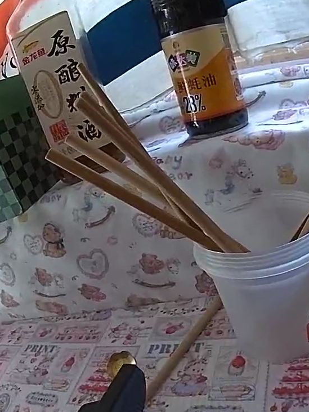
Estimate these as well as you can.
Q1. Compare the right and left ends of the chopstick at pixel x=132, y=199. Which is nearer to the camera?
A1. Left.

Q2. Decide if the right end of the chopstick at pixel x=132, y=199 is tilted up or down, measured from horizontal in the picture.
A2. Down.

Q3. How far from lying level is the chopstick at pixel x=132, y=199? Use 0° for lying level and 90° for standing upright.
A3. 51°.

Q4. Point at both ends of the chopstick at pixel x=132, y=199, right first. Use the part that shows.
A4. x=218, y=248 and x=47, y=152

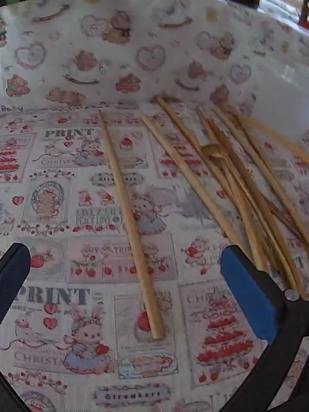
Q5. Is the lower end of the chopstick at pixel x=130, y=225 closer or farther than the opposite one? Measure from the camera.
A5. Closer.

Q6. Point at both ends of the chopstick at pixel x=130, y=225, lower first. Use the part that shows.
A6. x=161, y=338 and x=100, y=110

